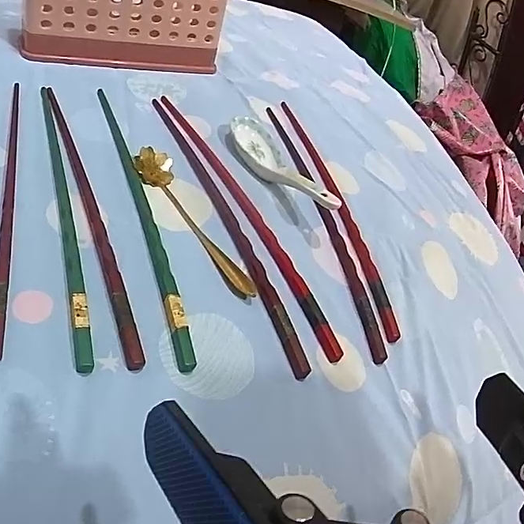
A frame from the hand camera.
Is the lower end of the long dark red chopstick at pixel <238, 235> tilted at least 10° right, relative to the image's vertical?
Yes

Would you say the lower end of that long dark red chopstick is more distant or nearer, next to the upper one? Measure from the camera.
Nearer

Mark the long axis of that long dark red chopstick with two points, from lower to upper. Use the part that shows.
<304, 378> and <154, 101>

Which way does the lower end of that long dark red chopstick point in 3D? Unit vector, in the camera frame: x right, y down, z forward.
(0.42, 0.74, -0.53)

